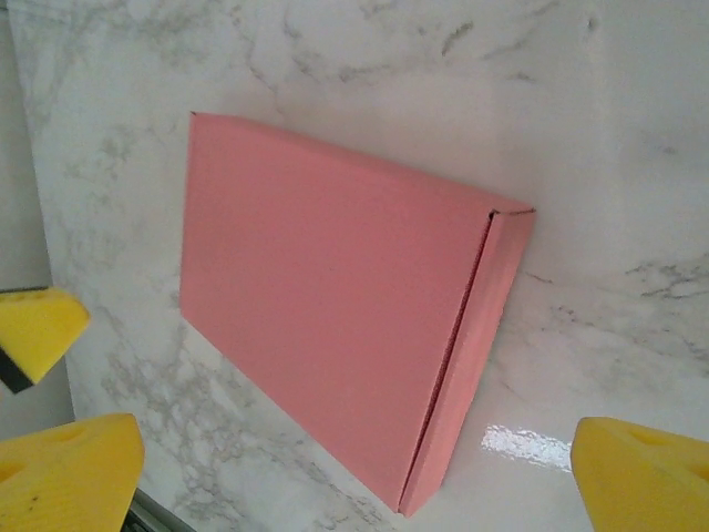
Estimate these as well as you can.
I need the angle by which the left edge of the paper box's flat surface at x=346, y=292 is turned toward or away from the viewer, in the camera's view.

Away from the viewer by 44 deg.

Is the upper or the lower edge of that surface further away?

The lower edge.

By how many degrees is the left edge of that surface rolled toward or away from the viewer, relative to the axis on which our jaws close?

Away from the viewer by 42 deg.

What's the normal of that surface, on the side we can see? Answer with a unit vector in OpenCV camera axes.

[-0.67, 0.12, -0.73]

